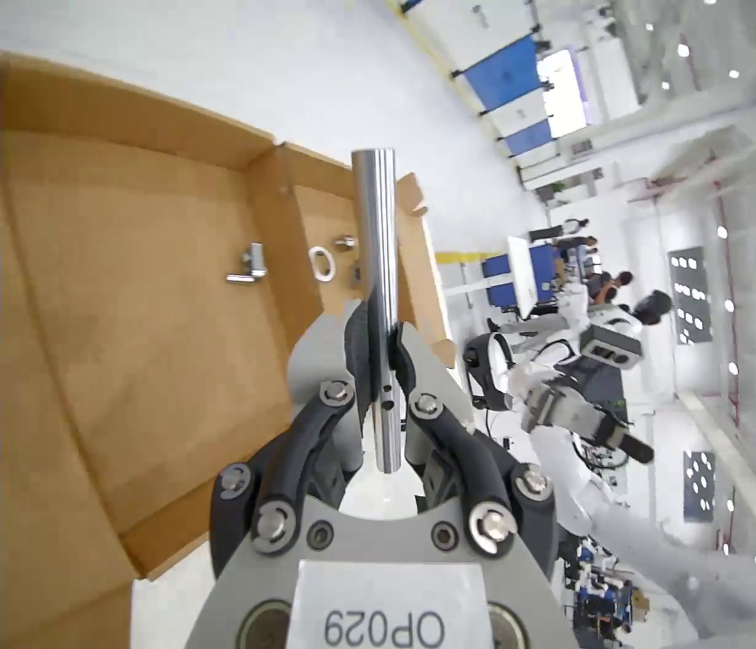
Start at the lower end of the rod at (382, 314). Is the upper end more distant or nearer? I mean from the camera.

nearer

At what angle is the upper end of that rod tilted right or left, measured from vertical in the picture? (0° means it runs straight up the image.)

3 degrees left

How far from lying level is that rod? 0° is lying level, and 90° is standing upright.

17 degrees

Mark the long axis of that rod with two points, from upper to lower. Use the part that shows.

(373, 148) and (389, 473)

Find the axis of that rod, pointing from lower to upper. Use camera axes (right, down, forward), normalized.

x=-0.05, y=-0.94, z=-0.34

